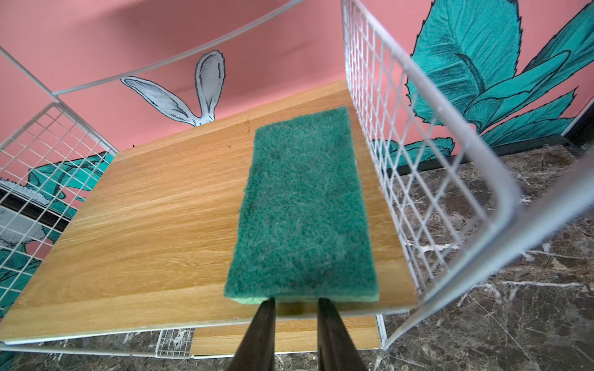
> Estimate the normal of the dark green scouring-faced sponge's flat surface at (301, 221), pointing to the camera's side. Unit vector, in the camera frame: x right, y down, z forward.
(-0.26, -0.60, -0.75)
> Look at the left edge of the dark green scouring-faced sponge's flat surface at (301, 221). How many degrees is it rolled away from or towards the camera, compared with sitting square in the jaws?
Away by 16°.
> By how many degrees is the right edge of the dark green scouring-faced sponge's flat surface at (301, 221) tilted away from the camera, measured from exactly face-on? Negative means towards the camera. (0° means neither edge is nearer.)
-16
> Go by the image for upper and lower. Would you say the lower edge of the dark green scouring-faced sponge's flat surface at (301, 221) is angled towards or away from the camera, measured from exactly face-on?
Towards.
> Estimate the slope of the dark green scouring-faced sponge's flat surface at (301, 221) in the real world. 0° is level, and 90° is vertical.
1°.
